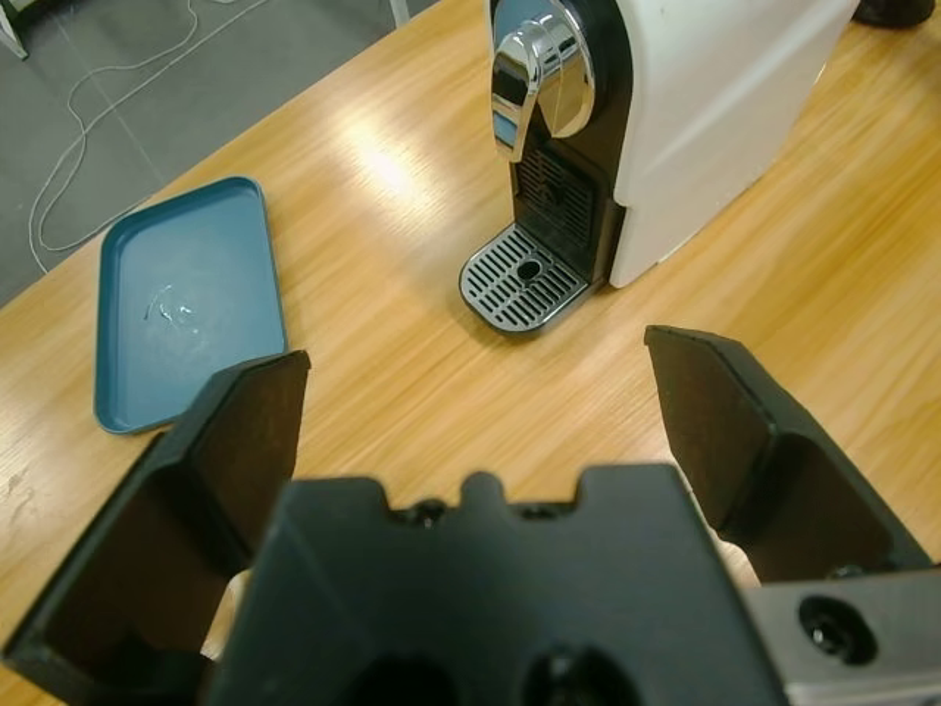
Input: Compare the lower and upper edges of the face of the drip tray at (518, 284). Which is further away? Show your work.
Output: Normal (right, down, forward): x=-0.18, y=-0.38, z=-0.91
Result: upper
